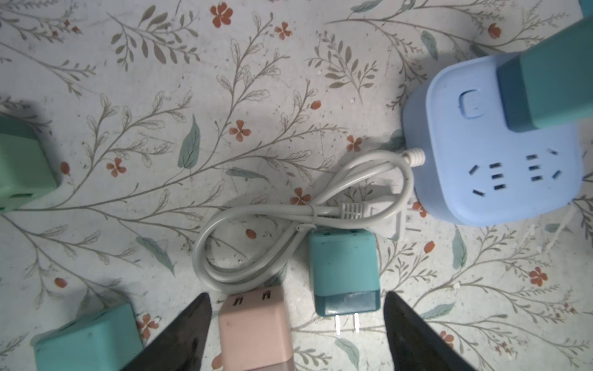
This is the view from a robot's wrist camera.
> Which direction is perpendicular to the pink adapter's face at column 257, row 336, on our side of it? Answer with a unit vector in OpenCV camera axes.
x=0.06, y=-0.05, z=-1.00
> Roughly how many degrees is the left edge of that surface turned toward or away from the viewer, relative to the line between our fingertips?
toward by 3 degrees
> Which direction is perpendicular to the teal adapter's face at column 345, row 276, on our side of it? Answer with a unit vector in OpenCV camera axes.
x=0.04, y=-0.04, z=-1.00
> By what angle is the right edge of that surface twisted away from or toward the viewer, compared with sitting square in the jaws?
away by 2 degrees
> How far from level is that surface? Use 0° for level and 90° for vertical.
2 degrees
